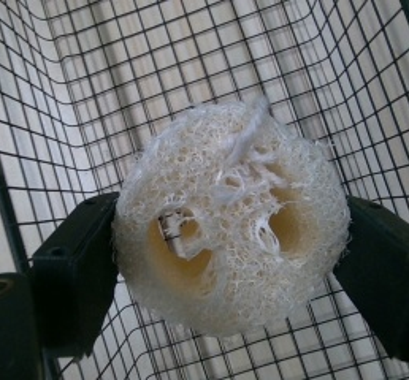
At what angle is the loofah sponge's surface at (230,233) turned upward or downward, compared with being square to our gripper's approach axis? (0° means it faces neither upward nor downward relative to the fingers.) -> 7 degrees up
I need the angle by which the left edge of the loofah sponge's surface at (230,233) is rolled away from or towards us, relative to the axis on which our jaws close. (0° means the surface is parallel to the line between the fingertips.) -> 0 degrees
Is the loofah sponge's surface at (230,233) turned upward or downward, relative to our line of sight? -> down
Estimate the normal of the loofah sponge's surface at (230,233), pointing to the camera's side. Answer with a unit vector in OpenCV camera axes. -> (0.04, 0.18, -0.98)
